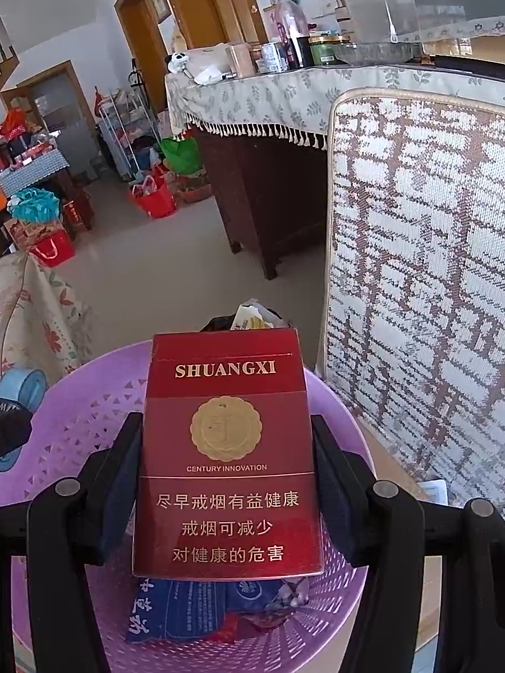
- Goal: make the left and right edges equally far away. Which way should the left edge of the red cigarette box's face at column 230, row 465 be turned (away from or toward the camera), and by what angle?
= turn it 3 deg toward the camera
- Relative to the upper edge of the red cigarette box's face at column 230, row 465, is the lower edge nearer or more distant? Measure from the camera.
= nearer
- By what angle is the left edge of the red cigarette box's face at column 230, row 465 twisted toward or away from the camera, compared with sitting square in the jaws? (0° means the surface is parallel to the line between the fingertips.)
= 4 deg away from the camera
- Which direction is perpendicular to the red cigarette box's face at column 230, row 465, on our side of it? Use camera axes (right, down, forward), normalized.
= [0.00, -0.58, -0.82]
